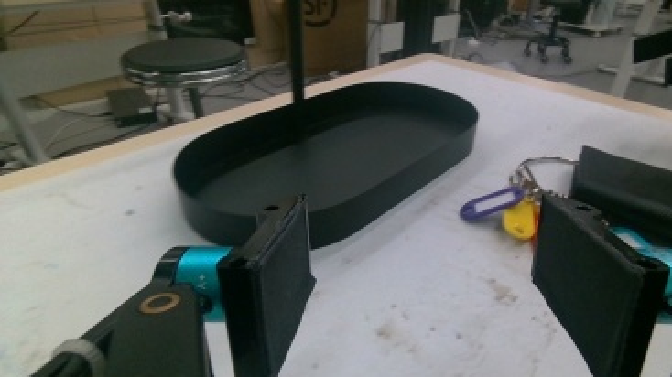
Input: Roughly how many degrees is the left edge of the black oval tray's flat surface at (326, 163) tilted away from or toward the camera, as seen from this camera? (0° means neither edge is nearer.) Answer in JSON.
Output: {"direction": "away", "degrees": 3}
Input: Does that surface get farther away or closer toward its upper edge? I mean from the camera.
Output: Farther away.
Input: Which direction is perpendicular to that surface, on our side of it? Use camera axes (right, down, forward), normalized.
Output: (-0.02, -0.84, -0.54)
